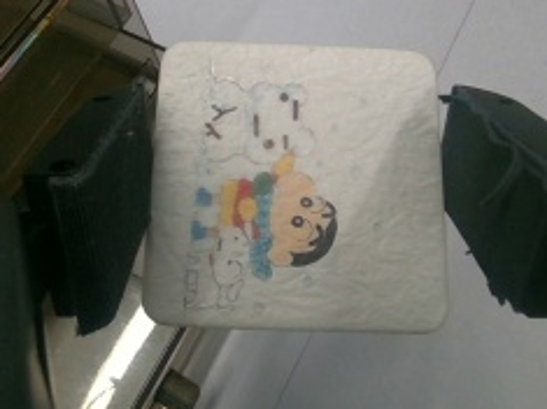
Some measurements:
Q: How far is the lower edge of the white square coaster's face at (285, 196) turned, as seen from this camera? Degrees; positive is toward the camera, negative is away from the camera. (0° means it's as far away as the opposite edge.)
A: 8
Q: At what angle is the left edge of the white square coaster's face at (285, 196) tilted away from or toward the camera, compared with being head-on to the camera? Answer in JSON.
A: {"direction": "toward", "degrees": 5}
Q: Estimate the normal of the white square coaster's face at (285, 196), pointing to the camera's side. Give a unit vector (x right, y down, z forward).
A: [0.06, -0.12, -0.99]
